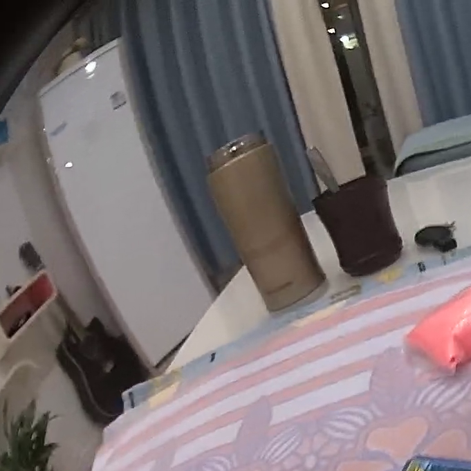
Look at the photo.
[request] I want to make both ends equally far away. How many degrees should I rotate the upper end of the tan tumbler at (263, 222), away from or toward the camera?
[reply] turn it 6° away from the camera
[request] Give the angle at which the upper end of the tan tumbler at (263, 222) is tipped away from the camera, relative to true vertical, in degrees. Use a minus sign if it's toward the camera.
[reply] -1
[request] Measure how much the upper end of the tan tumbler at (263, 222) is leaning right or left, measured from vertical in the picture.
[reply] 23° left
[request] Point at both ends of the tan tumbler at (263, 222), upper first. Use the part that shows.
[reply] (232, 141) and (300, 304)
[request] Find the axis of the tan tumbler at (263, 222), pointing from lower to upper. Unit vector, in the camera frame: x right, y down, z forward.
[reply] [-0.47, -0.88, -0.10]
